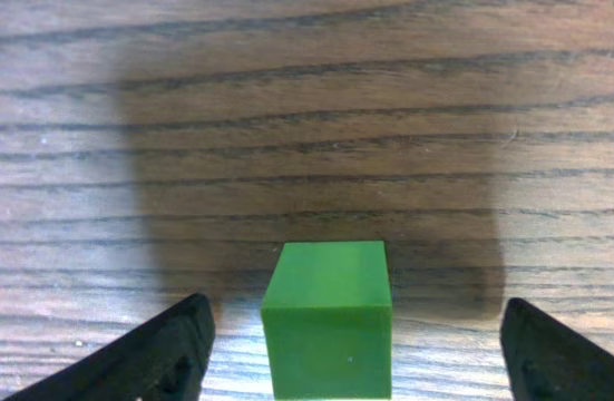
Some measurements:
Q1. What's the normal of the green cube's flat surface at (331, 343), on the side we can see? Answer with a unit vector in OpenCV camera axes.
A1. (-0.11, 0.31, -0.94)

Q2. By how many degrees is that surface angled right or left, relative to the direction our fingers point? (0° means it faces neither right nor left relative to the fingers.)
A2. 2° right

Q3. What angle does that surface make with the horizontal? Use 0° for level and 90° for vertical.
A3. 3°

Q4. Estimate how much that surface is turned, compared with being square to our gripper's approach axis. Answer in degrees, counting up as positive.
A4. 10

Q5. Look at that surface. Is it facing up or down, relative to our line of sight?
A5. down

